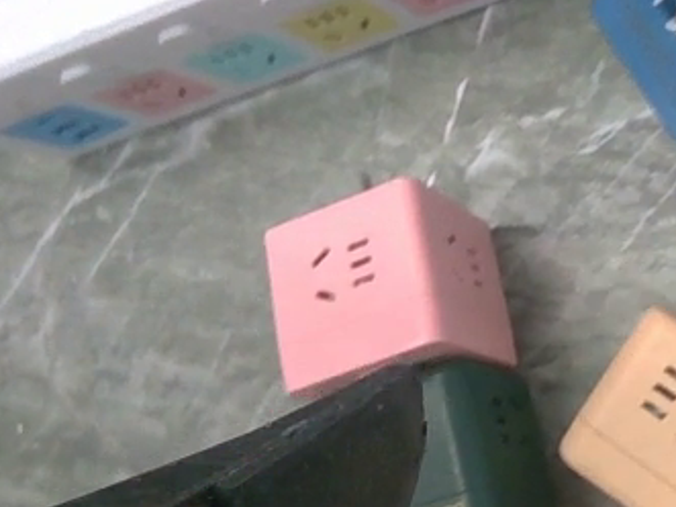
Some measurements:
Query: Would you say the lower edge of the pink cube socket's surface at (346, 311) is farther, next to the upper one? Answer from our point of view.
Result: no
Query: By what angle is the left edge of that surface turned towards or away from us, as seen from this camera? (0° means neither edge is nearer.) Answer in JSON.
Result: {"direction": "away", "degrees": 37}
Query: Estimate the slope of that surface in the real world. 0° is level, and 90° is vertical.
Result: 8°
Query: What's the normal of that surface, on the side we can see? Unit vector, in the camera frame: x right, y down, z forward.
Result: [-0.59, -0.25, -0.77]
